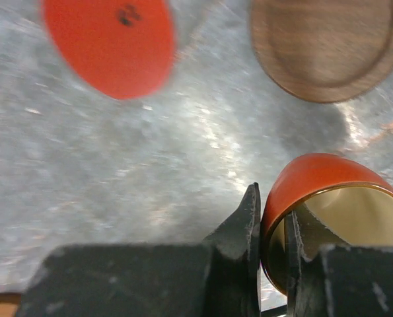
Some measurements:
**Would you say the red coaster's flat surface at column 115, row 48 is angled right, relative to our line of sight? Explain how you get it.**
Normal (right, down, forward): [-0.30, 0.37, -0.88]
Result: No

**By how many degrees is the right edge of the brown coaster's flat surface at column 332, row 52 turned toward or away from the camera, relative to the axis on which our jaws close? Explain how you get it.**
Normal (right, down, forward): [-0.30, 0.35, -0.89]
Line between the fingertips: [0.96, 0.00, -0.28]
Result: Toward the camera by 3°

